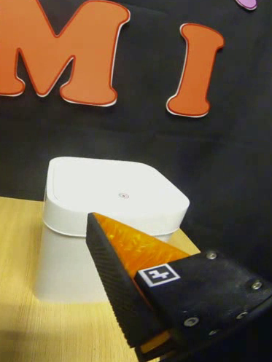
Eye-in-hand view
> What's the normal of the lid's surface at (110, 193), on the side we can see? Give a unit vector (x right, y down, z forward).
x=0.21, y=-0.89, z=-0.40
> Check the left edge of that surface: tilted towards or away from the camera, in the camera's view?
towards
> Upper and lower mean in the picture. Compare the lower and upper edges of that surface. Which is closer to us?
lower
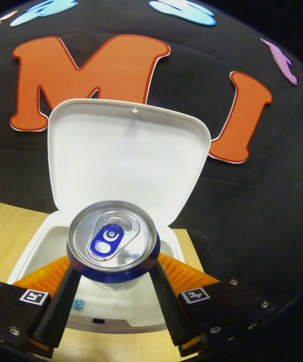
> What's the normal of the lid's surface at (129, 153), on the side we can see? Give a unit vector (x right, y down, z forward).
x=0.09, y=0.51, z=-0.85
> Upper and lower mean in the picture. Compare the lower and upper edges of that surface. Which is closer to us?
upper
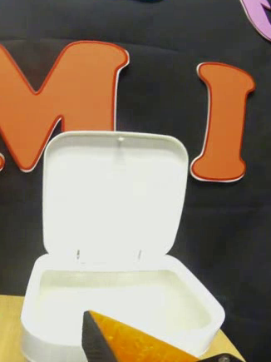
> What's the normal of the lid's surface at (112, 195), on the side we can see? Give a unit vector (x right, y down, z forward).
x=0.28, y=0.17, z=-0.94
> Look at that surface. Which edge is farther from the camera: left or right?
right
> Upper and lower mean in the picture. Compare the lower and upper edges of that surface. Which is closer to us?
upper
